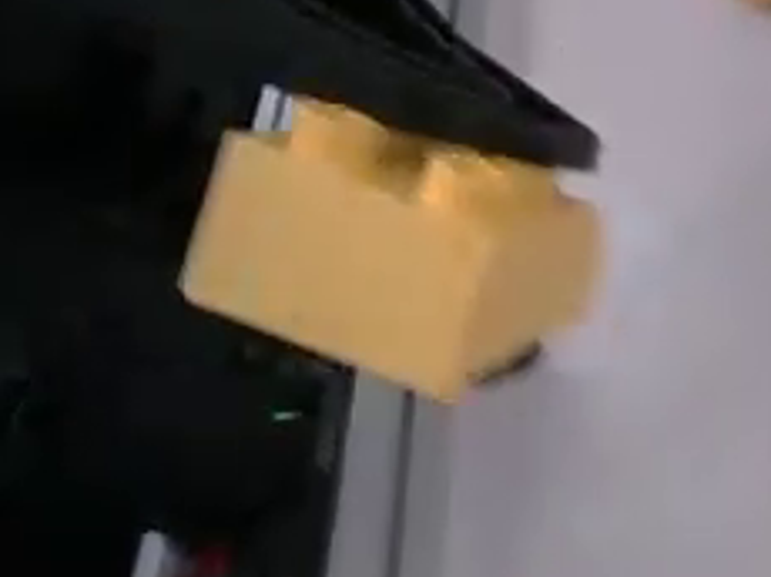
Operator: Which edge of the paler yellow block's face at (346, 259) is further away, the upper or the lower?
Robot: lower
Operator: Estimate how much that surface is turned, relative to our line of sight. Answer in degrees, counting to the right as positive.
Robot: -28
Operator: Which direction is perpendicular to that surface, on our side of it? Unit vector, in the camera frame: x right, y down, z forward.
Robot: x=-0.44, y=0.22, z=-0.87
